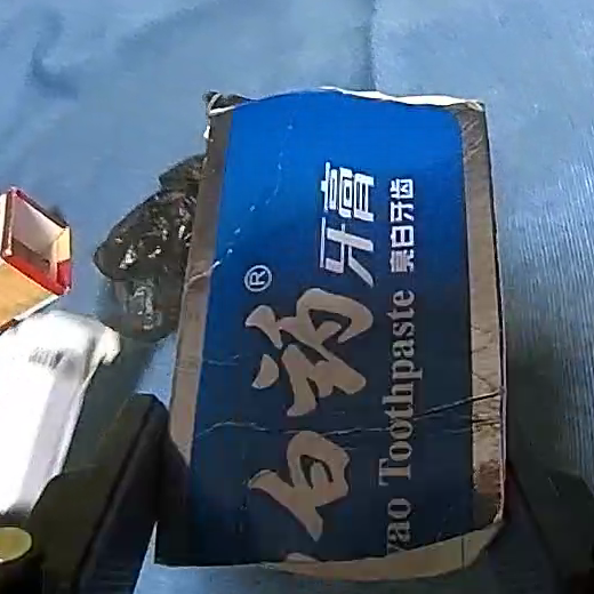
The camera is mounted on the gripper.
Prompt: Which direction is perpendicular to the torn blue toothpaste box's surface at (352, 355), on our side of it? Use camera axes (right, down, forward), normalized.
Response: (-0.10, -0.43, -0.90)

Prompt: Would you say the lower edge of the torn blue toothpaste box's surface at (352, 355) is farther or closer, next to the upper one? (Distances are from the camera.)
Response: Closer

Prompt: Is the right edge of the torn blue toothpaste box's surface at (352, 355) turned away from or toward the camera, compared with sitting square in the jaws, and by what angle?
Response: Toward by 5 degrees

